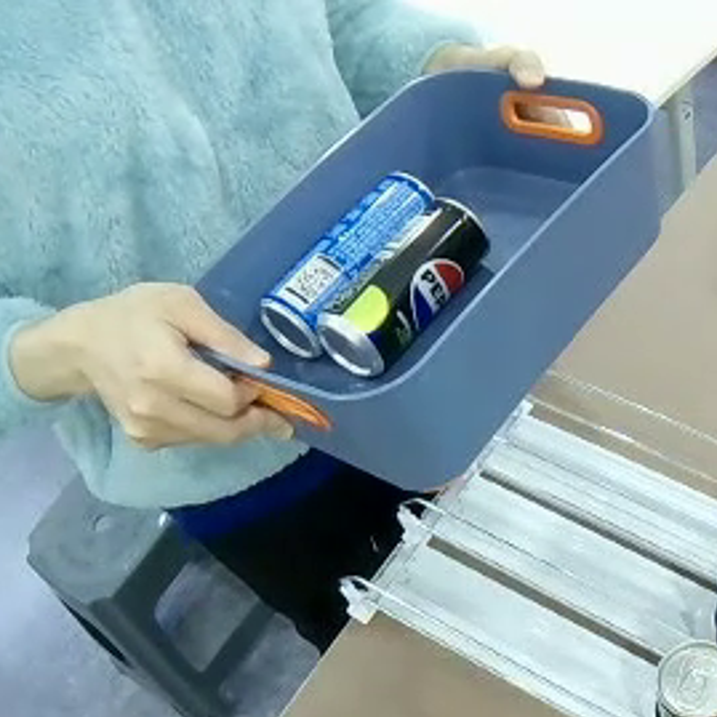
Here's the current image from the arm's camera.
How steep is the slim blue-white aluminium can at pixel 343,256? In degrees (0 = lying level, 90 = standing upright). 3°
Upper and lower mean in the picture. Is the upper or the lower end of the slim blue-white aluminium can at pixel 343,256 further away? The upper end
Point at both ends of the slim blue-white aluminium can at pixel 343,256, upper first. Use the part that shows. 420,180 and 269,334
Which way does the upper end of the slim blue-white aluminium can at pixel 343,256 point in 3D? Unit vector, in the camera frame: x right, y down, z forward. (0.63, -0.71, 0.30)
